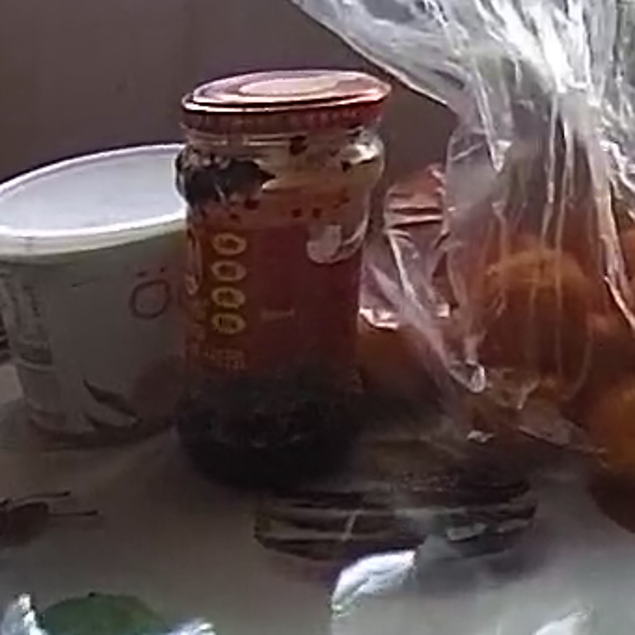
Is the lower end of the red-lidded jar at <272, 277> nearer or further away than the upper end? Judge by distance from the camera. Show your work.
Ends: lower <273, 486>; upper <284, 71>
Axis, upper to lower (right, down, forward): (0.02, 0.92, 0.38)
Result: Further away.
